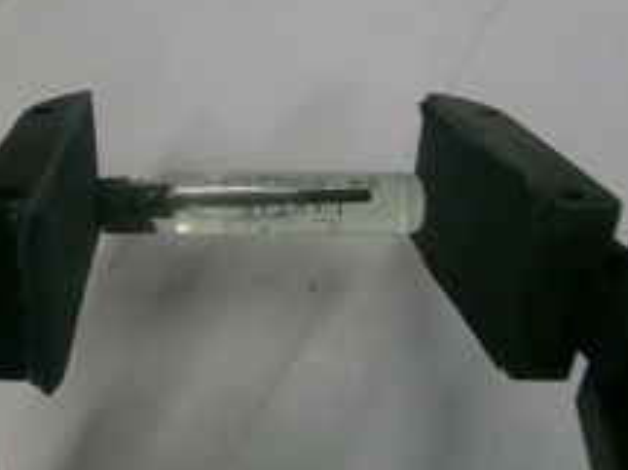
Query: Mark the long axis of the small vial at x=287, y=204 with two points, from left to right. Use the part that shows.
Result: x=156, y=203 and x=424, y=206
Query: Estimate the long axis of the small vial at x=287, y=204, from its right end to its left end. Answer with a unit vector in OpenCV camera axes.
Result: x=-0.99, y=0.00, z=-0.17
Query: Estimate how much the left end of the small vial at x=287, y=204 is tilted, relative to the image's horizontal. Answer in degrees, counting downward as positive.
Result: 0
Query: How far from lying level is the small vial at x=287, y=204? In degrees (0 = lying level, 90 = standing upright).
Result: 1°
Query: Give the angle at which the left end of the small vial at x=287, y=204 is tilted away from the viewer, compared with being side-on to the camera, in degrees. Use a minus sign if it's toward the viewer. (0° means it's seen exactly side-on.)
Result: -8
